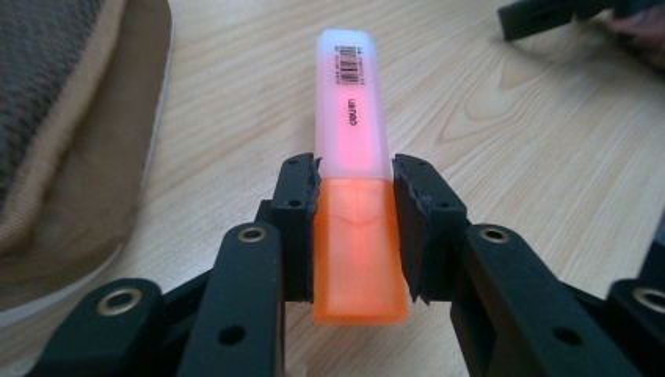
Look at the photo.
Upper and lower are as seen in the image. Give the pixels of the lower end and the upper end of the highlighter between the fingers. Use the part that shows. column 359, row 324 and column 347, row 28
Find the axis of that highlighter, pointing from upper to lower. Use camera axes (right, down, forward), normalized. (0.01, 0.88, -0.47)
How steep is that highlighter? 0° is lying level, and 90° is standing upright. 7°
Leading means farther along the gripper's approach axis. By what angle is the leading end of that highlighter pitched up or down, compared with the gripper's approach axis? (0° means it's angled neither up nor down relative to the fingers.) up by 45°
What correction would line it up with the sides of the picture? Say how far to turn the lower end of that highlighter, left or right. turn it left by 2°
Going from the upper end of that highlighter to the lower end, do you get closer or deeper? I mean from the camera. closer
